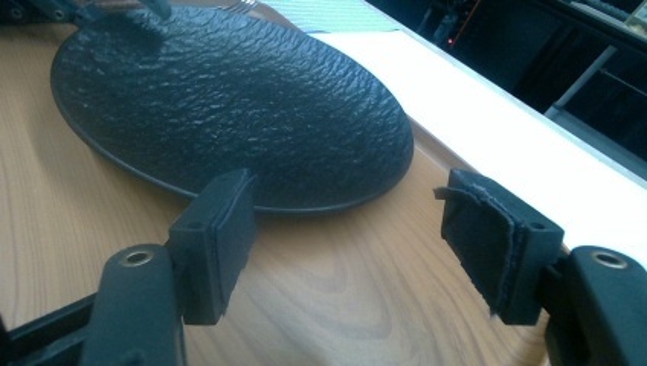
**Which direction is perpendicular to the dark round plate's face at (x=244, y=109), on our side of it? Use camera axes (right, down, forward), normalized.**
x=0.31, y=-0.65, z=-0.70

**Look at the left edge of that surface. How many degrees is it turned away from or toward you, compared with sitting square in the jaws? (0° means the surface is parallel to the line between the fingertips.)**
toward by 17 degrees

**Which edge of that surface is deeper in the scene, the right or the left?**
right

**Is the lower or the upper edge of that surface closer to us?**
lower

